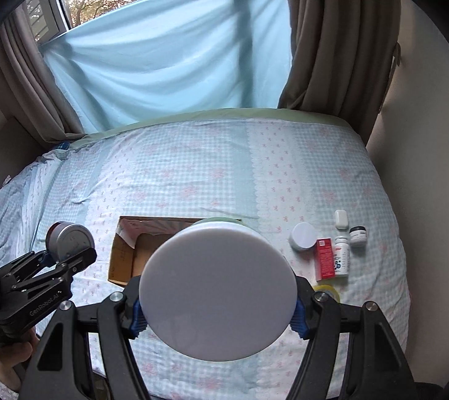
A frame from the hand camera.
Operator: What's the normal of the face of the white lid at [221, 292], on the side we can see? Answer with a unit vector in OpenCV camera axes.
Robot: x=0.02, y=-0.11, z=-0.99
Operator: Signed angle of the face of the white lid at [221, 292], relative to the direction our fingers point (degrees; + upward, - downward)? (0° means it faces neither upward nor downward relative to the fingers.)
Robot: 18
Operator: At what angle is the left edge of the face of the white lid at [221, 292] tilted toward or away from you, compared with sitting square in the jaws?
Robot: Away by 1°
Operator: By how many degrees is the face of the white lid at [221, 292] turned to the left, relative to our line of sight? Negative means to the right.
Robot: 0
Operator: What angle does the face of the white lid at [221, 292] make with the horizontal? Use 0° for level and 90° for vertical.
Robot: 24°
